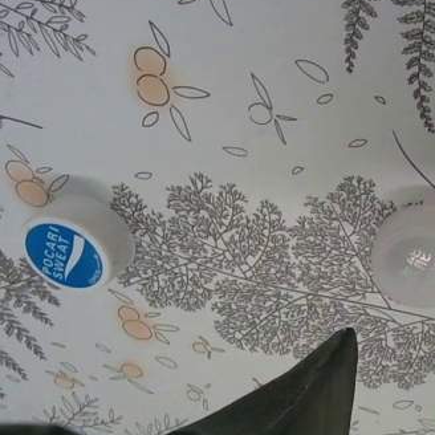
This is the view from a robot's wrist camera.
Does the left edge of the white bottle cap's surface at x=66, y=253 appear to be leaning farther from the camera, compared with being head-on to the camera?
yes
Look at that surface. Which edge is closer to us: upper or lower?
the upper edge
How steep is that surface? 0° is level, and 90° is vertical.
2°
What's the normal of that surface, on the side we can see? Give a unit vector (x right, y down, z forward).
[-0.37, 0.43, -0.82]
